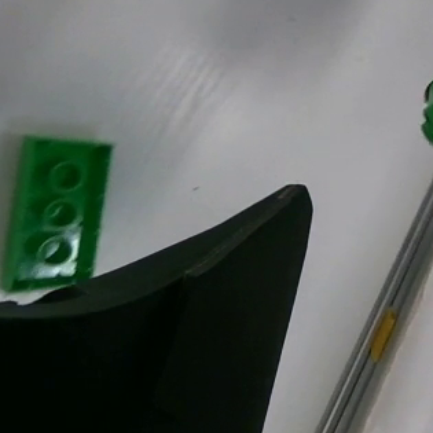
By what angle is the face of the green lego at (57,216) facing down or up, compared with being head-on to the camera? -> Down by 10 degrees.
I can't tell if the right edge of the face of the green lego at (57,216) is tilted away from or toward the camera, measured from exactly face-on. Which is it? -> Away.
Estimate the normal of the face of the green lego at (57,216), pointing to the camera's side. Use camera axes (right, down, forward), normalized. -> (0.51, 0.16, -0.84)
